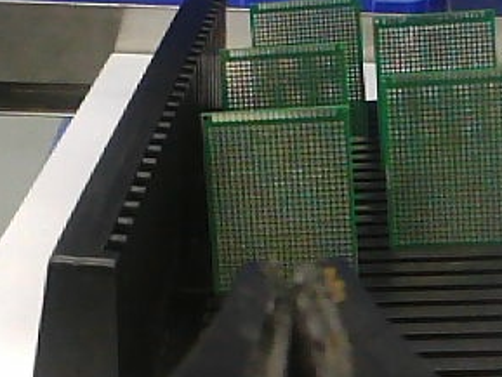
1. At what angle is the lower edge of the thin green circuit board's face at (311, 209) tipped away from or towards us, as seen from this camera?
Away by 20°.
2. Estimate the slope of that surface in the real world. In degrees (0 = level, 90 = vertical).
74°.
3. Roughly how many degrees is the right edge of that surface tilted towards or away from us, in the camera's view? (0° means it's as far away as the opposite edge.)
Towards by 1°.
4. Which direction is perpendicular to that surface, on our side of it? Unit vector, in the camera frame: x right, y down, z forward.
x=-0.08, y=0.31, z=-0.95
